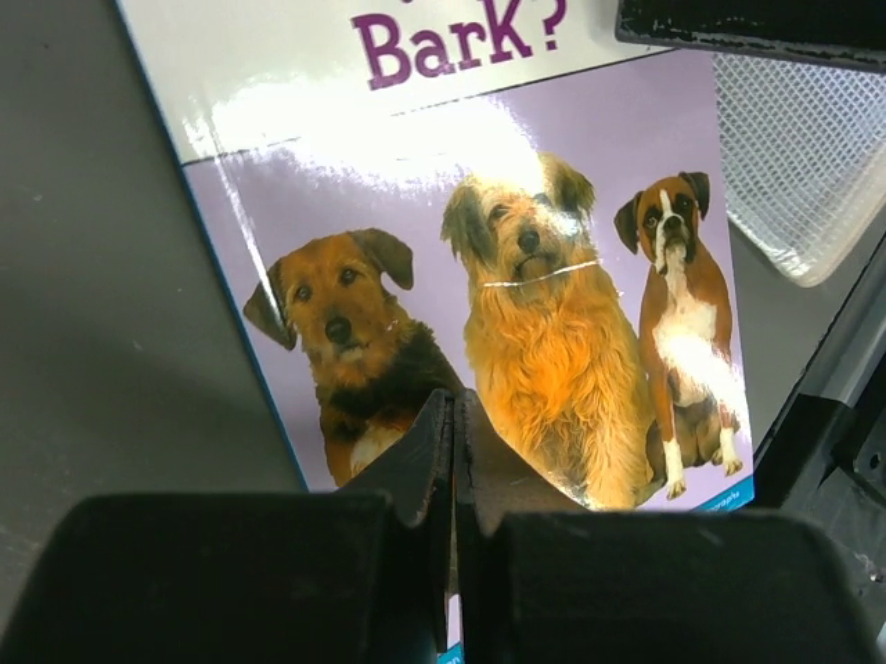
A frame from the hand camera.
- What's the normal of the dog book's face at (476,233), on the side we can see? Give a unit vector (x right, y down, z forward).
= (0.36, 0.19, -0.92)
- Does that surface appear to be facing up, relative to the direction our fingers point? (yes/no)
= yes
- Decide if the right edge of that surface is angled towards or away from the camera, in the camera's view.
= away from the camera
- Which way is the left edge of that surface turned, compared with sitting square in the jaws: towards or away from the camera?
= towards the camera
